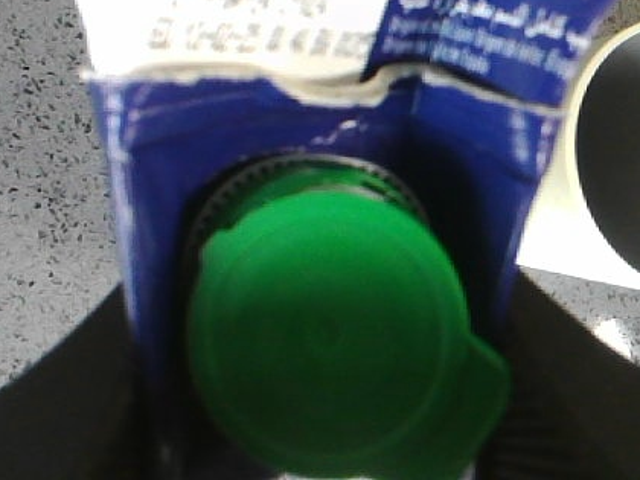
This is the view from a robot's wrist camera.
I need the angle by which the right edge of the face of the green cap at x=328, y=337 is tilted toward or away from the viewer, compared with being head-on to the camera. 5° away
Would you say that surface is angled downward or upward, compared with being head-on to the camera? Down
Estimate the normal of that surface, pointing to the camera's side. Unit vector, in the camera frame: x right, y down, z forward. (0.07, 0.28, -0.96)
